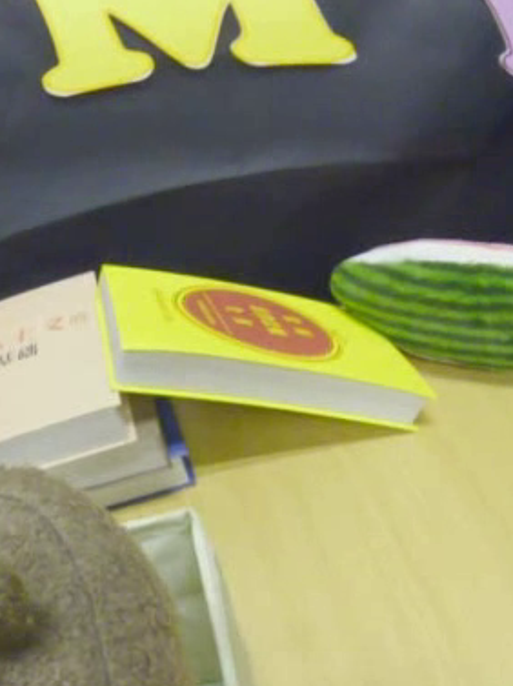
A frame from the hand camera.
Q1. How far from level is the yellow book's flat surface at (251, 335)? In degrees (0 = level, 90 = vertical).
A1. 29°

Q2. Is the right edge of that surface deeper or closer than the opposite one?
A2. deeper

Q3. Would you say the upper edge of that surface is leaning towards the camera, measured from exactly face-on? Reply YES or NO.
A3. NO

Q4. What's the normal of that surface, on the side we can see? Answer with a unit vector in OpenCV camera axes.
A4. [0.35, -0.85, -0.39]

